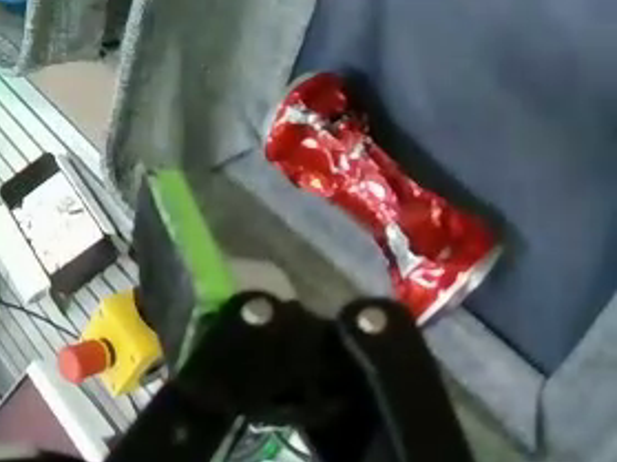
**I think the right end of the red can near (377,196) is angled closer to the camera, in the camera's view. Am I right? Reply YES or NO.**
YES

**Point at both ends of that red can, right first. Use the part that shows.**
(471,293) and (278,100)

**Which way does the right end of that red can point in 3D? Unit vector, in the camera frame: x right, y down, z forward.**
[0.65, 0.69, -0.32]

